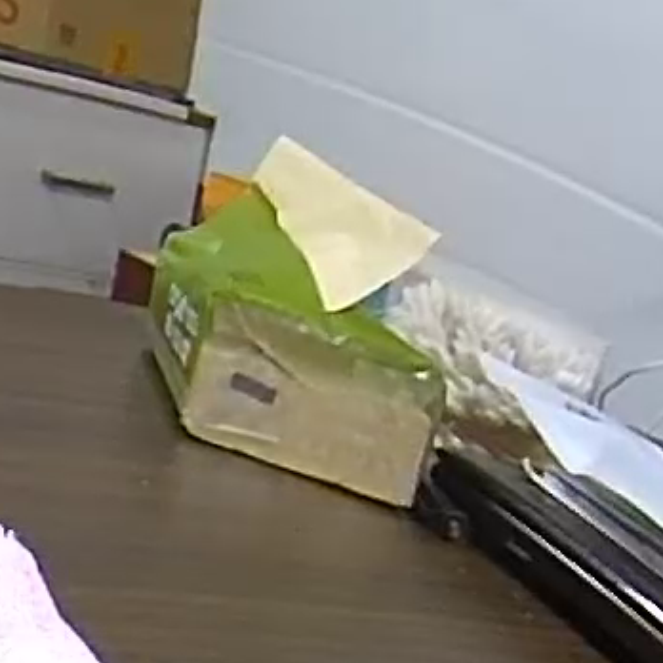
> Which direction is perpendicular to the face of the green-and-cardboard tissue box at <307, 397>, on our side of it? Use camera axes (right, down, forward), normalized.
(0.26, 0.10, -0.96)
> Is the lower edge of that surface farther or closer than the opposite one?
Farther
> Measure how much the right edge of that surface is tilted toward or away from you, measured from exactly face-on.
Away from me by 14 degrees
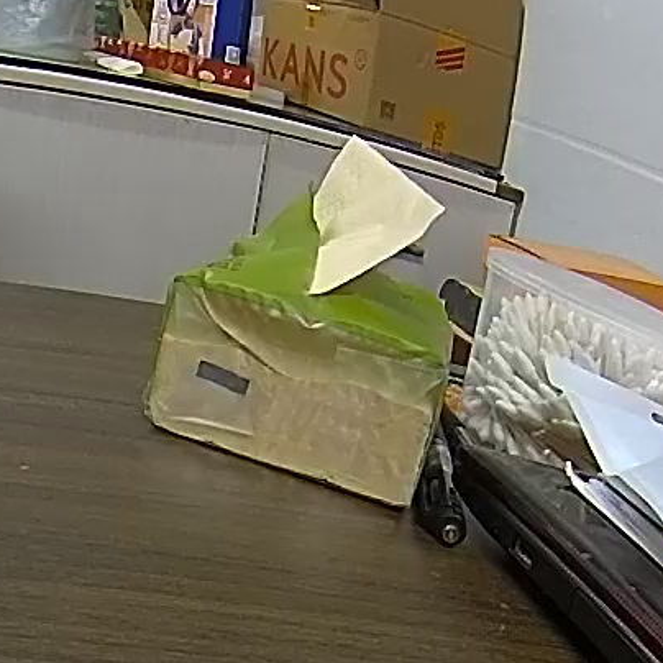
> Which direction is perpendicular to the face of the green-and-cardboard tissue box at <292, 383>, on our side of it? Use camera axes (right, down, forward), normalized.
(-0.02, 0.04, -1.00)
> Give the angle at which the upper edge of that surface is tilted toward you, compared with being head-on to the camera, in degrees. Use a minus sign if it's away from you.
5
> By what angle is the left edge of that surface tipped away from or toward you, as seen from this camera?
Away from me by 3 degrees
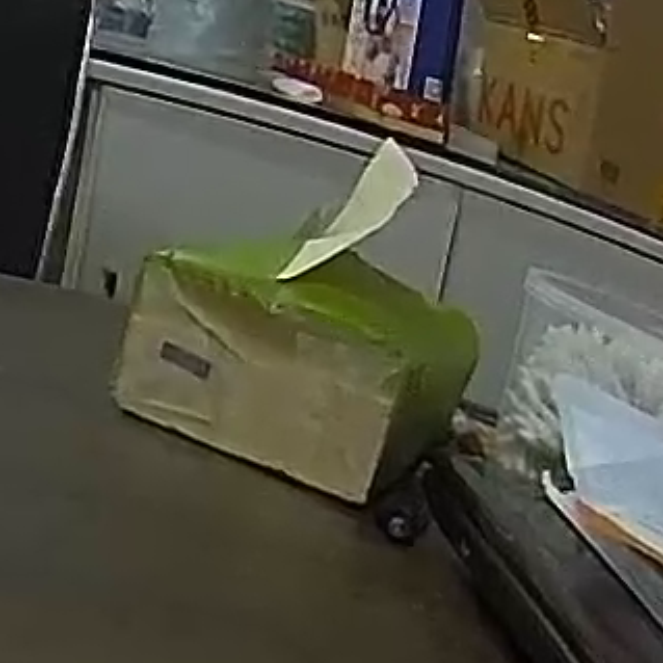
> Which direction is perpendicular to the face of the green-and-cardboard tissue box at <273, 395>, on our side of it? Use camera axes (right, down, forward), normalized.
(-0.20, -0.06, -0.98)
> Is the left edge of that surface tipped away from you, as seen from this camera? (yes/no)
Yes
